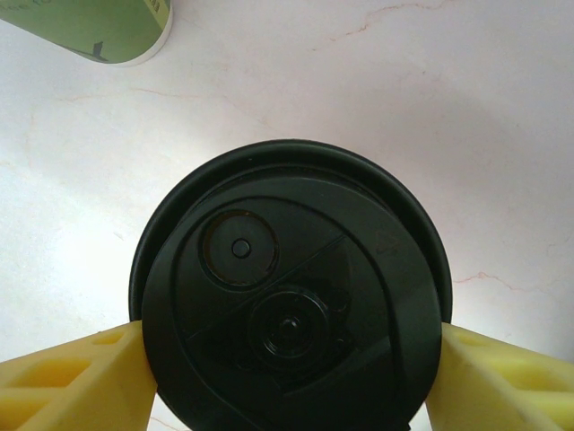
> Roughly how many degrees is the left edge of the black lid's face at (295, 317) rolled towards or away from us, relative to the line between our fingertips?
Away by 4°.
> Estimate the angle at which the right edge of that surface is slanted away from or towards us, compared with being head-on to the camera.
Towards by 3°.
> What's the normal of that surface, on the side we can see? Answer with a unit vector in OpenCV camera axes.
(-0.07, 0.03, -1.00)
